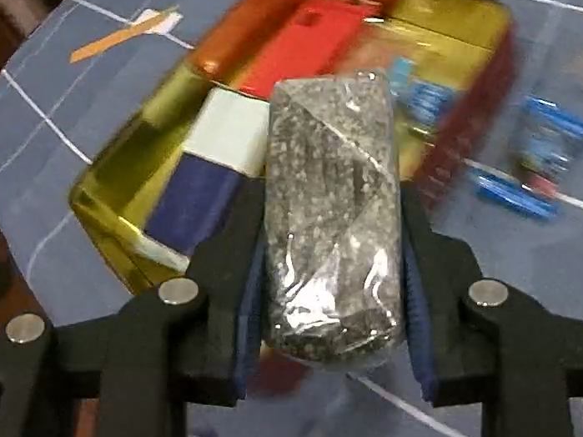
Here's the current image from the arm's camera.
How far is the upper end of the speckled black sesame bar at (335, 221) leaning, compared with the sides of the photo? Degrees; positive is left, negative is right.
2

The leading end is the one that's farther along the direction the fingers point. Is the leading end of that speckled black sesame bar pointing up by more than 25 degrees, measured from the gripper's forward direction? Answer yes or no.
Yes

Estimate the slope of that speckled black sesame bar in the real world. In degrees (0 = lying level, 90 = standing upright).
11 degrees

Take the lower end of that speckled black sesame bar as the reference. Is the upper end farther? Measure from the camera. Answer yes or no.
Yes

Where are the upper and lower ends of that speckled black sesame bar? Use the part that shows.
(330, 71) and (340, 370)

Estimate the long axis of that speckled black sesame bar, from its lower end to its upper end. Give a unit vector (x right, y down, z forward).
[0.00, -0.98, 0.22]

